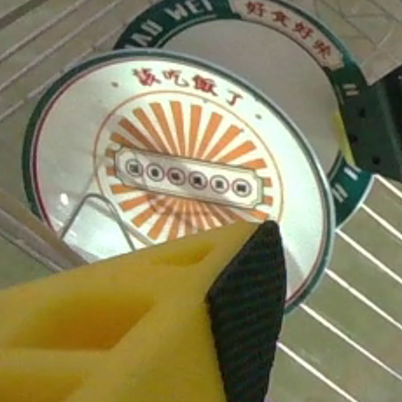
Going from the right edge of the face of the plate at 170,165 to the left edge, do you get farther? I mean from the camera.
yes

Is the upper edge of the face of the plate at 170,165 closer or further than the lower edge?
closer

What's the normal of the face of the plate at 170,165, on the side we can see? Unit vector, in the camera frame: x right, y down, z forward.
[-0.42, 0.54, -0.73]

